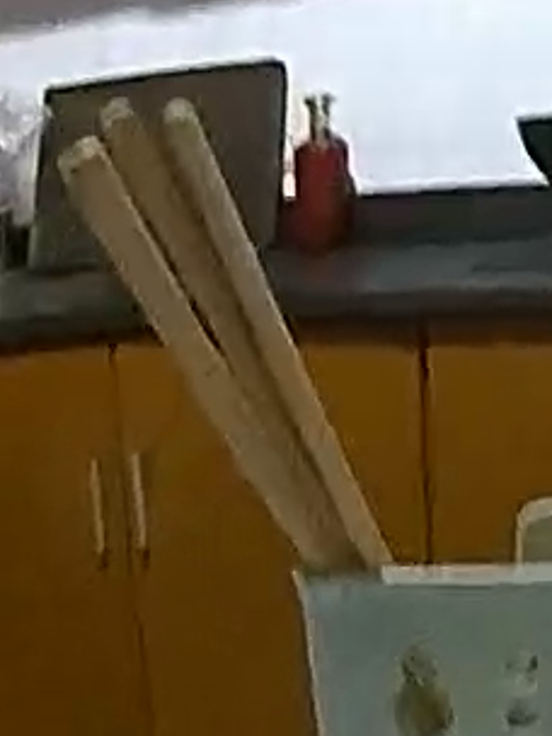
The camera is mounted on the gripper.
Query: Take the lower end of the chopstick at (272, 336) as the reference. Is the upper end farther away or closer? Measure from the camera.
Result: closer
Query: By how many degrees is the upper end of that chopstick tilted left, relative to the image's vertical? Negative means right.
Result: 24
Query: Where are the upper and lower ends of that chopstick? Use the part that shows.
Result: (173, 99) and (379, 572)
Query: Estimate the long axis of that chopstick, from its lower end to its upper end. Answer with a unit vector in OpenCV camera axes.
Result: (-0.41, -0.86, -0.31)
